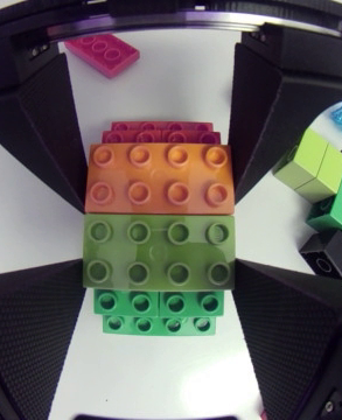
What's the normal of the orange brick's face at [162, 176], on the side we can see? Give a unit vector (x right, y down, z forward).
(0.03, -0.15, -0.99)
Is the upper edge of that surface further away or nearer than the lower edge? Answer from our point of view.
further away
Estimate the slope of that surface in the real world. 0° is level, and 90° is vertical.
3°
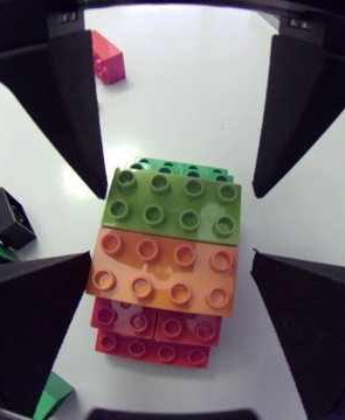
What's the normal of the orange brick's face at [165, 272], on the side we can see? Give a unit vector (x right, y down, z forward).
(0.04, -0.36, -0.93)
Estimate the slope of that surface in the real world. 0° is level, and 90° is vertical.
1°
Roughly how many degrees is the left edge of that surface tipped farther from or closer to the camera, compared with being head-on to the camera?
closer by 1°
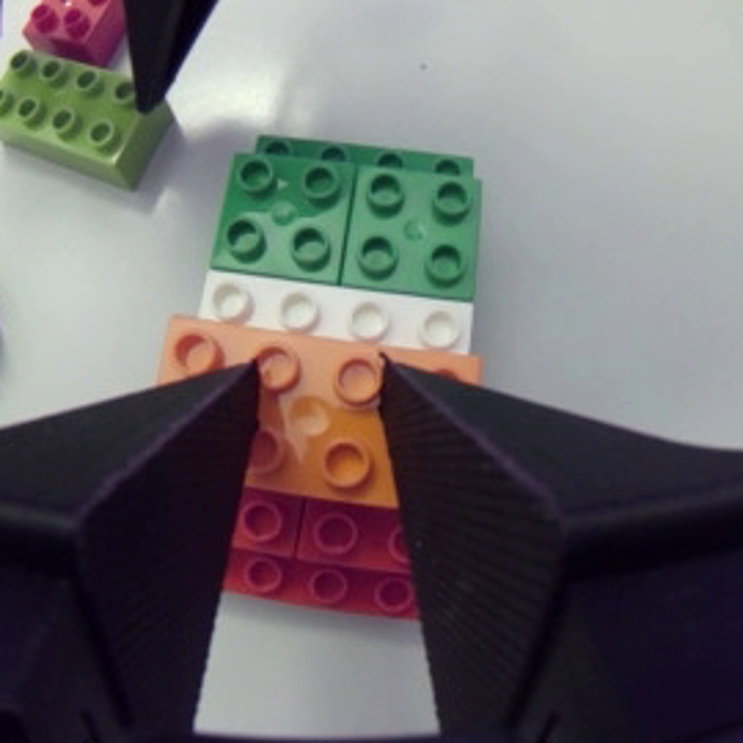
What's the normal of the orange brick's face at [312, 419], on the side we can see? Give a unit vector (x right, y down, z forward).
(0.01, -0.05, -1.00)
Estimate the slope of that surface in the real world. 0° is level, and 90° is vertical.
6°
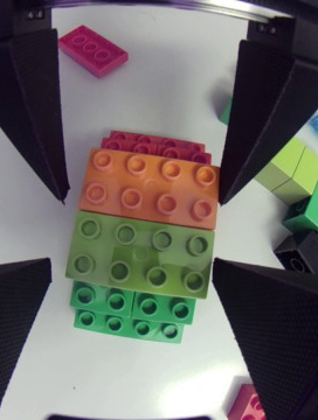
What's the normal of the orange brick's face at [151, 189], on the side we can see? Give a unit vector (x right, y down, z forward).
(0.15, -0.27, -0.95)
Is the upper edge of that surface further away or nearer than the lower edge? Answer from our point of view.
further away
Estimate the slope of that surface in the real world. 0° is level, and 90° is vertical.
5°
